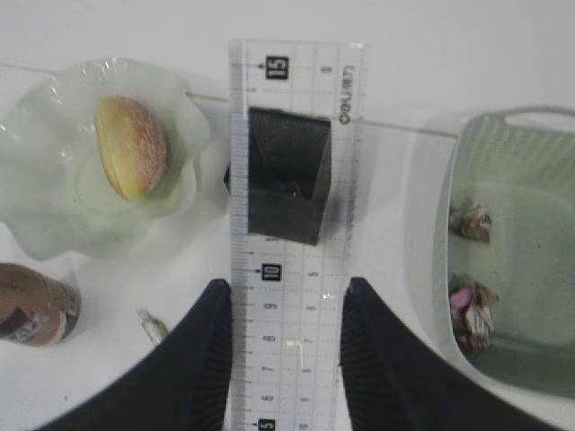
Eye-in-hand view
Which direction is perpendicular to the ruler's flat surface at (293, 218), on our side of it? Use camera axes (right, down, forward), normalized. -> [-0.02, 0.43, -0.90]
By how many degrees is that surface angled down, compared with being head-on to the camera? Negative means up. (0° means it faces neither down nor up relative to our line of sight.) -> 26
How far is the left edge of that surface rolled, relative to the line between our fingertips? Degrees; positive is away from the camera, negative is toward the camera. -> 3
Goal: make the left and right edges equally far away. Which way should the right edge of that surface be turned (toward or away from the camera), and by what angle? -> Turn it 1 degree away from the camera
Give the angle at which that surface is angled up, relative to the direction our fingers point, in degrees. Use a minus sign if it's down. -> 1
